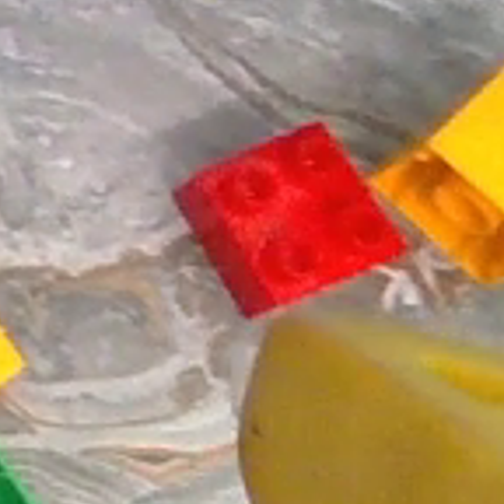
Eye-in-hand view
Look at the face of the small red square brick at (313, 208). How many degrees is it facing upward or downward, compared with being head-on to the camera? upward by 12°
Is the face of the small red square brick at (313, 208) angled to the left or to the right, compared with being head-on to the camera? to the right
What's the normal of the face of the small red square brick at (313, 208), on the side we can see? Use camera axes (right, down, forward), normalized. [0.31, -0.17, -0.94]
